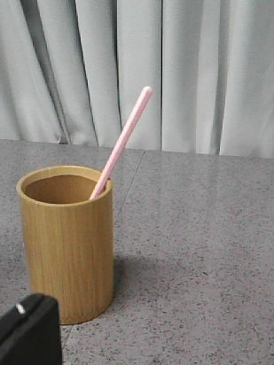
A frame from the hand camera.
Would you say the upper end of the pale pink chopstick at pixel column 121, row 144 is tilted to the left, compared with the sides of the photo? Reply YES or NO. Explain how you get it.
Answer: Ends: upper column 150, row 87; lower column 92, row 200
Result: NO
